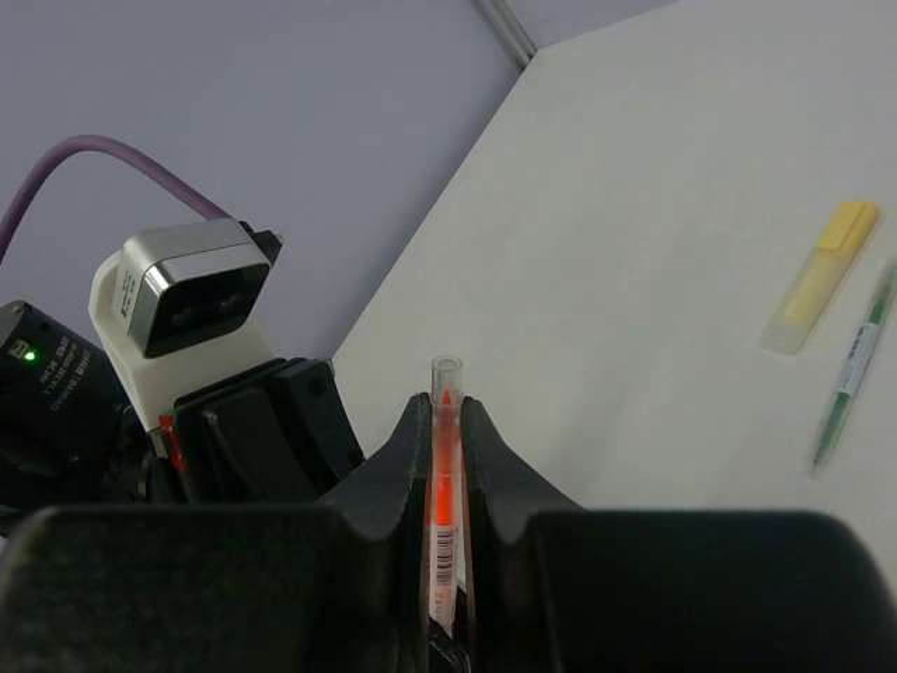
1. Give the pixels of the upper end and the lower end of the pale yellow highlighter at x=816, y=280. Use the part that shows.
x=864, y=202 and x=773, y=351
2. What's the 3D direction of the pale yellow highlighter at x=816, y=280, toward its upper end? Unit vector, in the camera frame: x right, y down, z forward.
[0.53, -0.85, 0.01]
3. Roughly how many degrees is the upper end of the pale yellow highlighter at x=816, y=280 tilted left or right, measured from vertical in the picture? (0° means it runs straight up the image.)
Right by 31°.
